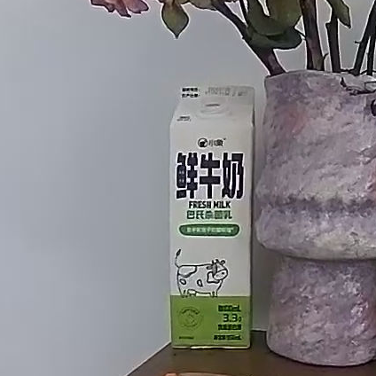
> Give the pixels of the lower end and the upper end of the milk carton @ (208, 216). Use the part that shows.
(210, 347) and (210, 86)
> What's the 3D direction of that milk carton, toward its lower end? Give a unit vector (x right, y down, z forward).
x=0.01, y=1.00, z=0.05
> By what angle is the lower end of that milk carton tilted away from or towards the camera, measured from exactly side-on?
5° away
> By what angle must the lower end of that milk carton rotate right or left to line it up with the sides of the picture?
0°
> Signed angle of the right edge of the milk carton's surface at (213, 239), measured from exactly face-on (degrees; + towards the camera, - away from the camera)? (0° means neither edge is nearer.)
6
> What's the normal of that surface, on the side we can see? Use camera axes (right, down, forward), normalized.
x=-0.14, y=0.05, z=-0.99
